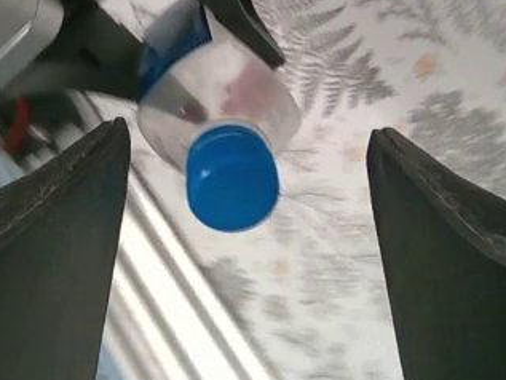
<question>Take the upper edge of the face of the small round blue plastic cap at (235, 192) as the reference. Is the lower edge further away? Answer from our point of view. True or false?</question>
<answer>true</answer>
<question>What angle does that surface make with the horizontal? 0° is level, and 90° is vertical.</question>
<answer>41°</answer>
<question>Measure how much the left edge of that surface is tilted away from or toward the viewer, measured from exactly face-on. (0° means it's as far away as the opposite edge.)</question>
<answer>3° toward the viewer</answer>
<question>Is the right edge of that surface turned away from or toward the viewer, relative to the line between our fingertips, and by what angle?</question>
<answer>5° away from the viewer</answer>
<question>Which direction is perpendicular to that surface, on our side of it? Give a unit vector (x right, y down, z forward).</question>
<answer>[0.08, 0.43, -0.90]</answer>
